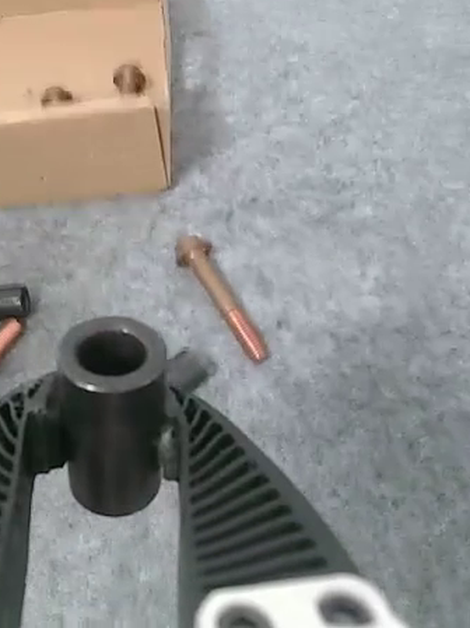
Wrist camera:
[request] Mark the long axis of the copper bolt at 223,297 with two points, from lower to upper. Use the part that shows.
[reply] 264,359 and 182,236
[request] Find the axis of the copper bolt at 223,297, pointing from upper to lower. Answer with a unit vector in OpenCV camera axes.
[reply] x=0.51, y=0.78, z=-0.36
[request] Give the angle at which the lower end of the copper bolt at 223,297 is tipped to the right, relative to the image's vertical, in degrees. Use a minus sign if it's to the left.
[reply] 34
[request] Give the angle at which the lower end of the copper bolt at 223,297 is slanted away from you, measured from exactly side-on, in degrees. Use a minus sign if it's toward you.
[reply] -23
